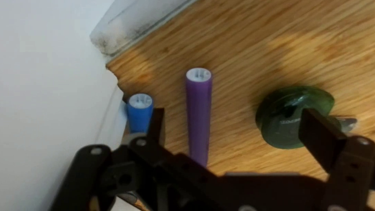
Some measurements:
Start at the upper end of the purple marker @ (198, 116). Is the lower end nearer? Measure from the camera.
No
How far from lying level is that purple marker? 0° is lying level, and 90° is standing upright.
0 degrees
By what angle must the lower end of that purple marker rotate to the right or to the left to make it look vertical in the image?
Turn it to the left by 1 degree
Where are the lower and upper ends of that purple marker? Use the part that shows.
(199, 166) and (198, 67)
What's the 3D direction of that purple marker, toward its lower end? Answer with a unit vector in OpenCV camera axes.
(0.03, 0.75, 0.66)
